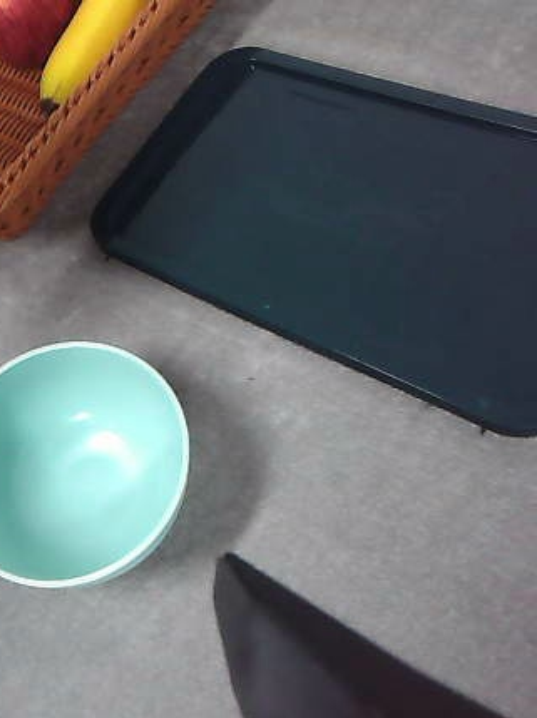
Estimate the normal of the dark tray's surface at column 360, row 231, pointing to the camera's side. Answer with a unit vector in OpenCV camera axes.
x=-0.08, y=-0.47, z=-0.88

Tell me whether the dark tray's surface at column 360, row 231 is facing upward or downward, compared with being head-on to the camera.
Up

